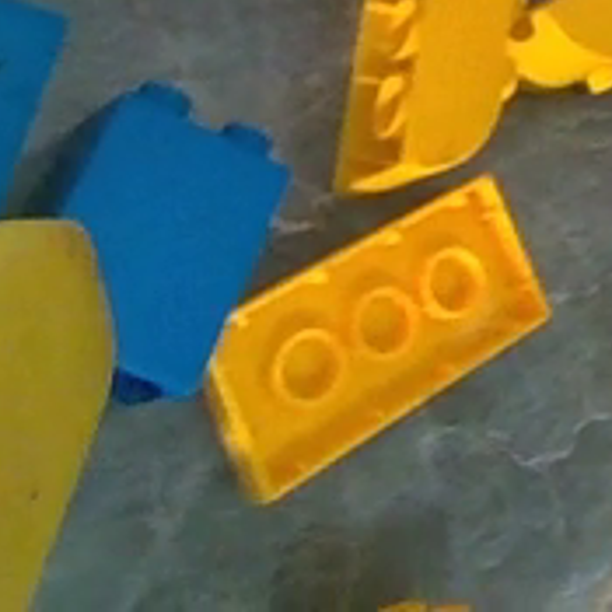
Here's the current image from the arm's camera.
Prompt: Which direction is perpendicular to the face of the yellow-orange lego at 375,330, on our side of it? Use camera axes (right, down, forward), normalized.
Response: (0.42, -0.04, -0.91)

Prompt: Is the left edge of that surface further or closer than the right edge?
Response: closer

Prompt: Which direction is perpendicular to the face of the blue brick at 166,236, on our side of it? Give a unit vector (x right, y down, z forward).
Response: (0.39, -0.08, -0.92)

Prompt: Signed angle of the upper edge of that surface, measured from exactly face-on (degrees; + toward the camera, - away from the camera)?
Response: -7

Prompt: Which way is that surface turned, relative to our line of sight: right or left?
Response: right

